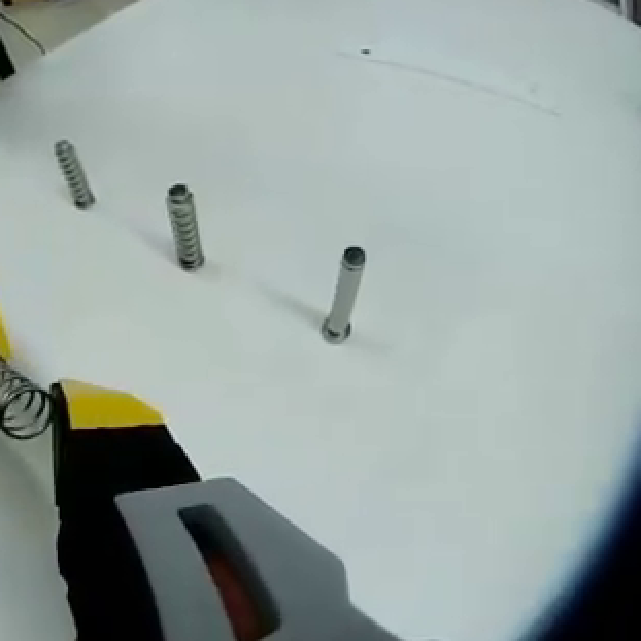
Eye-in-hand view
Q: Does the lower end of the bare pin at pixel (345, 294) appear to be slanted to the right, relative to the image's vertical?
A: nope
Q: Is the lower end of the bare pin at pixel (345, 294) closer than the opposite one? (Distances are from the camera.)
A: nope
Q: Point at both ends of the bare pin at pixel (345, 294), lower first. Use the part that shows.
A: (331, 342) and (356, 246)
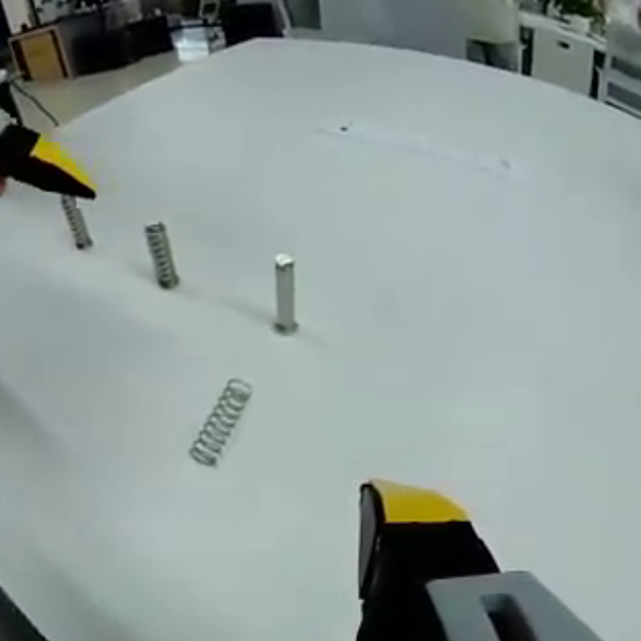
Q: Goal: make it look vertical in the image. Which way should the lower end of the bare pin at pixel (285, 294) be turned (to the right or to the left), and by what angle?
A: turn it left by 2°
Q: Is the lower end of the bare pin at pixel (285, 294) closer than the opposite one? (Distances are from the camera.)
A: nope
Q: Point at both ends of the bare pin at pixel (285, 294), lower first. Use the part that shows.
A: (286, 335) and (283, 254)
